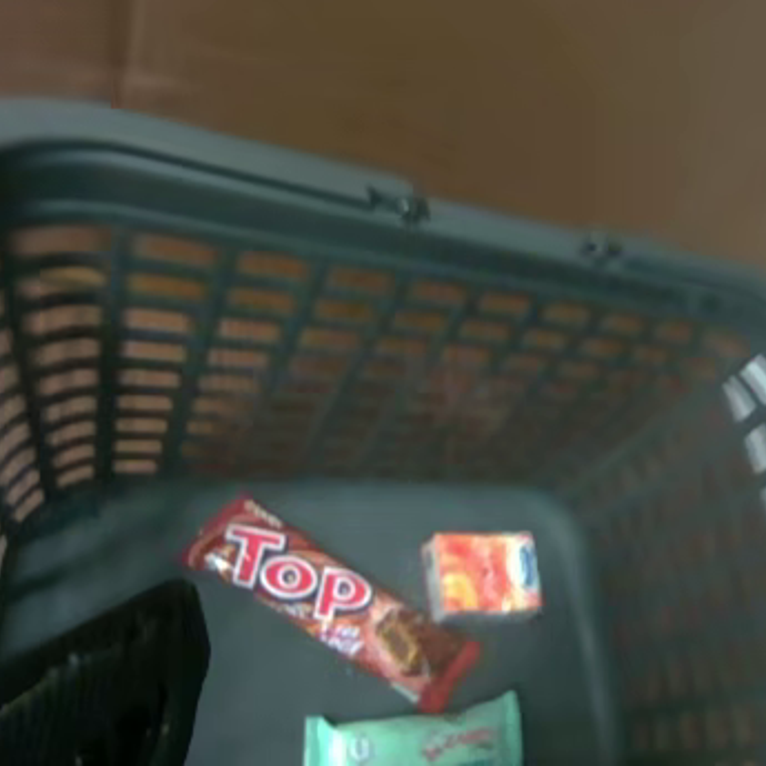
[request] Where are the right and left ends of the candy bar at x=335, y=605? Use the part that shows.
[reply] x=459, y=686 and x=209, y=521
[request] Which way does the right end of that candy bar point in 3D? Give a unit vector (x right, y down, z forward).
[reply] [0.80, 0.60, 0.00]
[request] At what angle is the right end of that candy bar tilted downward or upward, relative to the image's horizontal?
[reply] 33 degrees down
